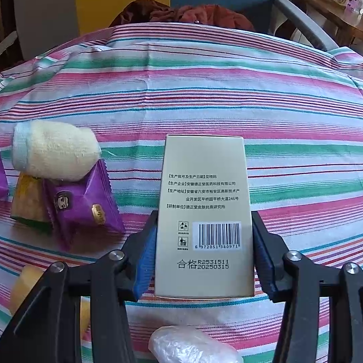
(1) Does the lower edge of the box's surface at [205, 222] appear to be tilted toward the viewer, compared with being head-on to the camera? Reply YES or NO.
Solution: YES
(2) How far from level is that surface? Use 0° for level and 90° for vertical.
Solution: 2 deg.
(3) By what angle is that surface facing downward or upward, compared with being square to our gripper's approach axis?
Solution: 45 deg upward.
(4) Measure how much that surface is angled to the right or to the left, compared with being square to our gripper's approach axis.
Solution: 1 deg to the right.
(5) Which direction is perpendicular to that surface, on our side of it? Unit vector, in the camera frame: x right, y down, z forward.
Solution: (-0.08, -0.41, -0.91)
